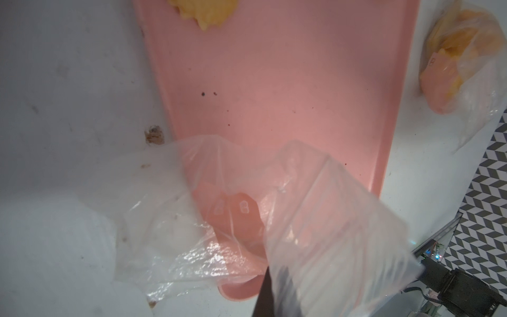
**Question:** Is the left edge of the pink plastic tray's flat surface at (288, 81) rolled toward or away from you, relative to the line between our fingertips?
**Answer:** Toward me

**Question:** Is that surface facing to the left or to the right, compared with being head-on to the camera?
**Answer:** To the right

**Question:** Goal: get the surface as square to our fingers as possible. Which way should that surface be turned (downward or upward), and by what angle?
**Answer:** Turn it downward by 4°

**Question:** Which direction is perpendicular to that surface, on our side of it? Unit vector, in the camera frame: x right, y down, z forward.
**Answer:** [0.42, 0.30, -0.85]

